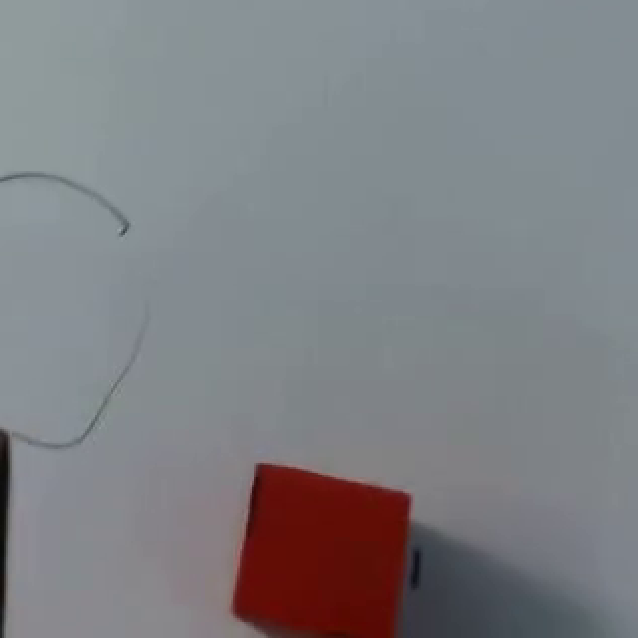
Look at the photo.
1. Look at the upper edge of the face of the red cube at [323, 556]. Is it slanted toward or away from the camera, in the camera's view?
Away.
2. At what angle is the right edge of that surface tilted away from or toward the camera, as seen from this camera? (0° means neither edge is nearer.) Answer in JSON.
{"direction": "toward", "degrees": 3}
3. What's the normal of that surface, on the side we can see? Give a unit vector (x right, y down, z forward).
x=-0.05, y=-0.34, z=-0.94
